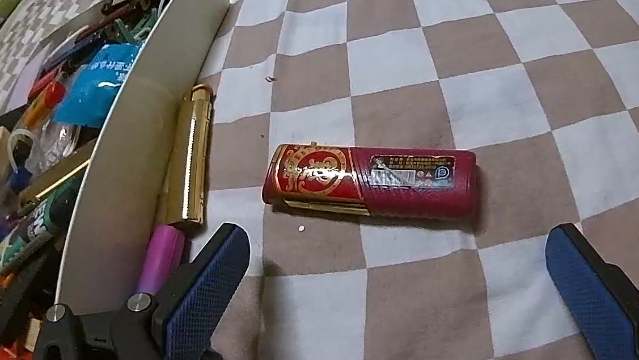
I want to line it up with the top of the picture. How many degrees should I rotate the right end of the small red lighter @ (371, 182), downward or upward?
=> turn it up by 3 deg
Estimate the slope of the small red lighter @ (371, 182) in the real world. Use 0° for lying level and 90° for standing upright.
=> 1 deg
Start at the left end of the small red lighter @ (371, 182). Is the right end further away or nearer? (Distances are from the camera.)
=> nearer
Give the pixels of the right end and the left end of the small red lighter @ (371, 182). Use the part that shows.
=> (479, 186) and (263, 174)
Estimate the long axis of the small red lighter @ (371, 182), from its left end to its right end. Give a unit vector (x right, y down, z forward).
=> (0.91, 0.06, -0.42)
